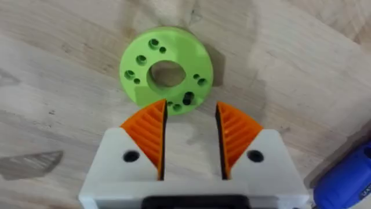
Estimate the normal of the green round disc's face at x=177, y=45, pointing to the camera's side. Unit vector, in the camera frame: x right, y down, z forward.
x=0.00, y=0.54, z=-0.84
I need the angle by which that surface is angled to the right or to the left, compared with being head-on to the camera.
2 degrees to the left
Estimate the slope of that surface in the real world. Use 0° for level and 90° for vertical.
1 degree
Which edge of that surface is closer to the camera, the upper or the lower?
the upper edge
